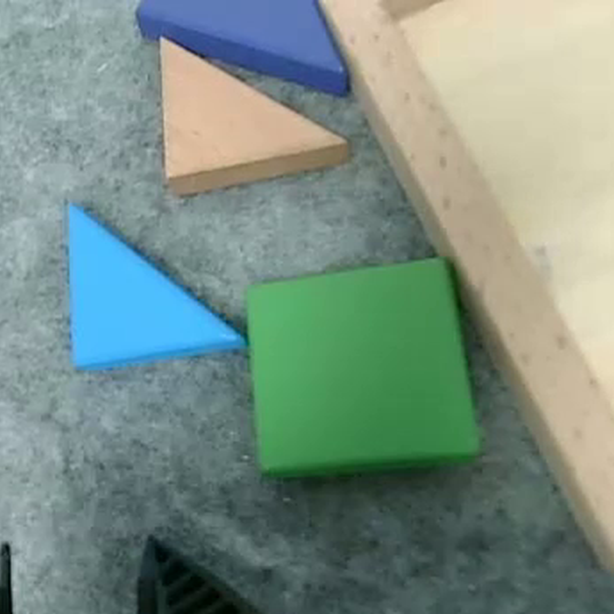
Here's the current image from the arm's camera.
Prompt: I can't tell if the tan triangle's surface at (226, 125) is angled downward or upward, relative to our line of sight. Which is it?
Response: Upward

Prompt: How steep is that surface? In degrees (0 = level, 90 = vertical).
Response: 3°

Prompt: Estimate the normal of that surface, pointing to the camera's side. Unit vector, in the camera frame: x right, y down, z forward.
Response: (-0.02, -0.39, -0.92)

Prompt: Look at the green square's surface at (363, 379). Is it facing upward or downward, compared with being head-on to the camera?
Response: Upward

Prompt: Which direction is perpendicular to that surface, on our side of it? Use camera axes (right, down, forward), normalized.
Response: (-0.03, -0.36, -0.93)

